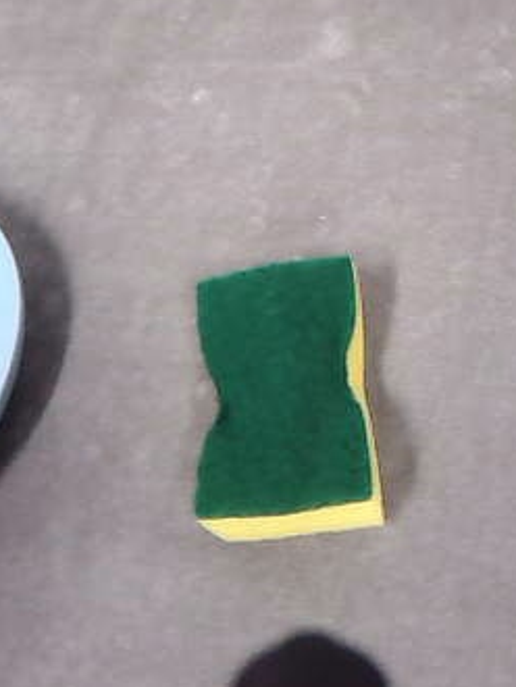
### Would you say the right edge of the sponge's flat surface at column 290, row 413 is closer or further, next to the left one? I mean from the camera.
Closer

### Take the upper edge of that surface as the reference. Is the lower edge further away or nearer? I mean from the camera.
Nearer

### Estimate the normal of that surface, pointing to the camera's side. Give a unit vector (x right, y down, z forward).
(-0.25, -0.41, -0.88)

